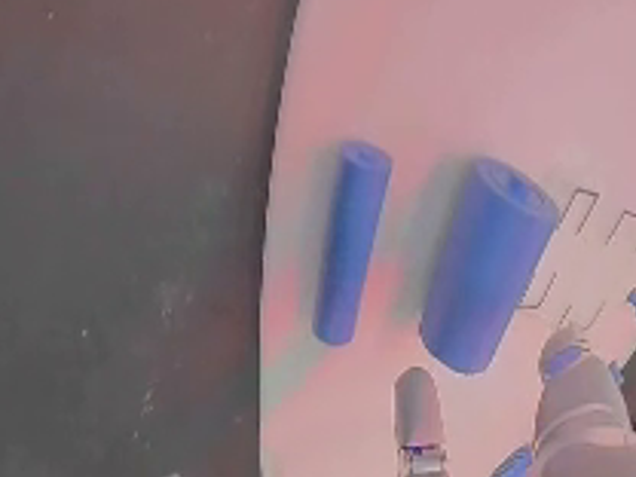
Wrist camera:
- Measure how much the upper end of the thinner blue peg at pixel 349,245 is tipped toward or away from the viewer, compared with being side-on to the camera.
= toward by 31 degrees
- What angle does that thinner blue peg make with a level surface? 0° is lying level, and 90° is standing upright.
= 0 degrees
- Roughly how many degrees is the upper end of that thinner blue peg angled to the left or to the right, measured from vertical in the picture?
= right by 12 degrees
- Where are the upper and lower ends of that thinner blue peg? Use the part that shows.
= 371,146 and 331,345
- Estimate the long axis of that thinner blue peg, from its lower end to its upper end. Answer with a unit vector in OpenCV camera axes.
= [0.16, -0.86, -0.49]
